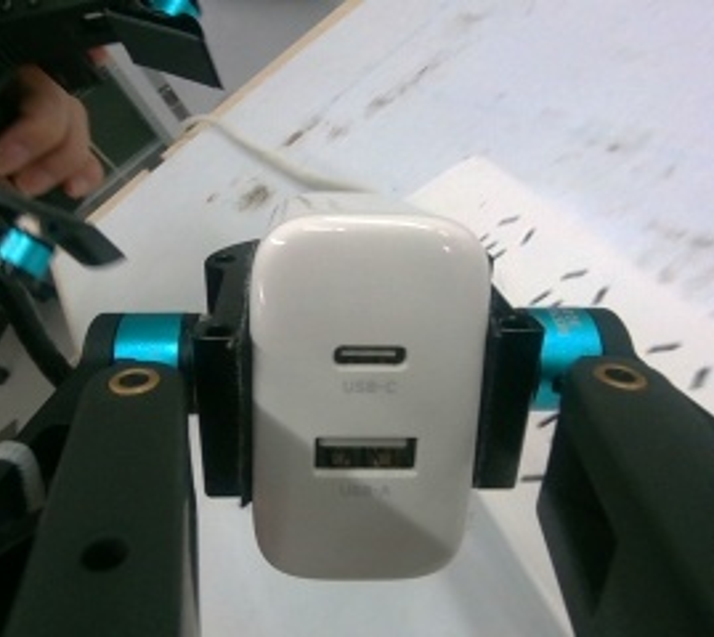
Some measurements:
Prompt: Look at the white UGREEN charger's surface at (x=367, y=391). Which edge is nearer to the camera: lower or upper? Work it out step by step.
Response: Normal (right, down, forward): (0.11, 0.22, -0.97)
Result: the upper edge

